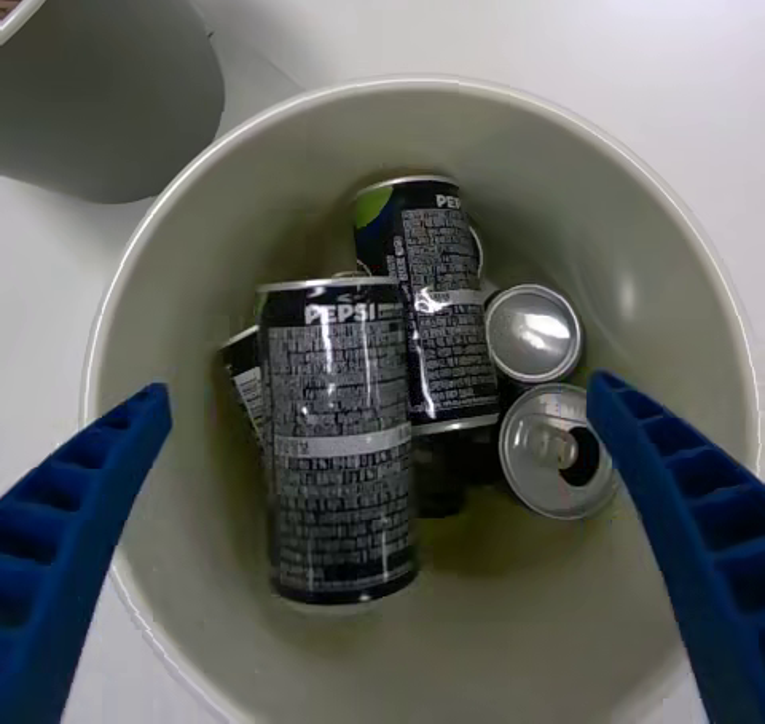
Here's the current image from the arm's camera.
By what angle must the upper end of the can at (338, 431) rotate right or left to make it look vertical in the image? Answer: 0°
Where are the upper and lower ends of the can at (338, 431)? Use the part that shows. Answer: (338, 278) and (339, 606)
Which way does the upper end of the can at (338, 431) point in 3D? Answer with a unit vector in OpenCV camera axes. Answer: (-0.02, -1.00, 0.03)
